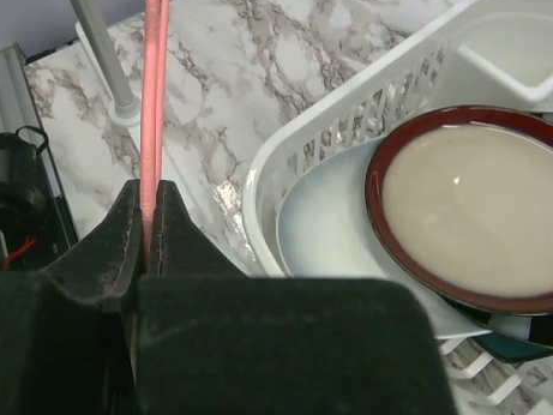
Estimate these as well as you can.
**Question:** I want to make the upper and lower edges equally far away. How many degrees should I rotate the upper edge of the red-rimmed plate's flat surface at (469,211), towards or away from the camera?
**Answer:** turn it towards the camera by 25 degrees

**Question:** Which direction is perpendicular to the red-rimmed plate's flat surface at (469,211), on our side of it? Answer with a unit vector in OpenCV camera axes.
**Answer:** (-0.11, -0.40, -0.91)

